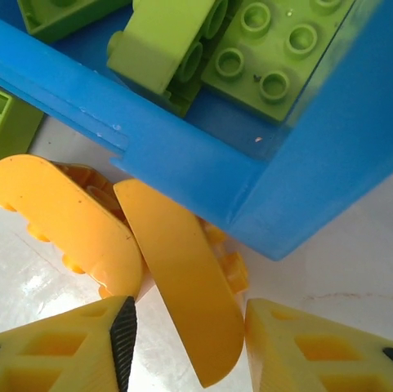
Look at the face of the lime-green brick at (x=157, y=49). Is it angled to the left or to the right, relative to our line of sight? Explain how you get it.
Normal (right, down, forward): (-0.13, -0.03, -0.99)
Result: to the left

